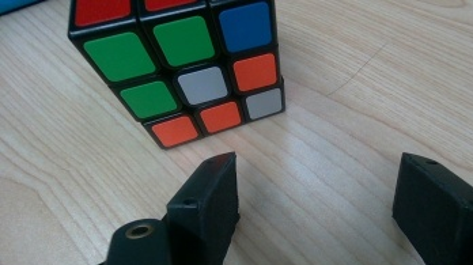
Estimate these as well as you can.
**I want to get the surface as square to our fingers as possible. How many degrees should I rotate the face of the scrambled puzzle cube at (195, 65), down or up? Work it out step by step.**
Normal (right, down, forward): [0.22, 0.75, -0.62]
Fingers: [0.16, -0.21, 0.96]
Result: turn it 40 degrees up

